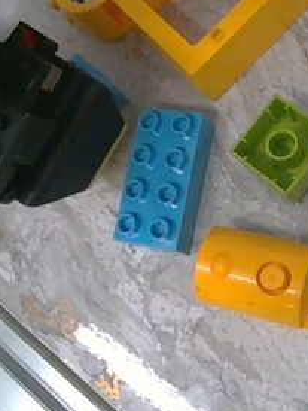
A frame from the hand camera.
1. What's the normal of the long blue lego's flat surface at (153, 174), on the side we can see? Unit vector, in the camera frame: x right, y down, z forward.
[-0.37, -0.18, -0.91]
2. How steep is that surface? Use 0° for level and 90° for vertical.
1°
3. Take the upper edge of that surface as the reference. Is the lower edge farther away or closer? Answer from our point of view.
Closer
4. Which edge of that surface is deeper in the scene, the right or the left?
The left edge
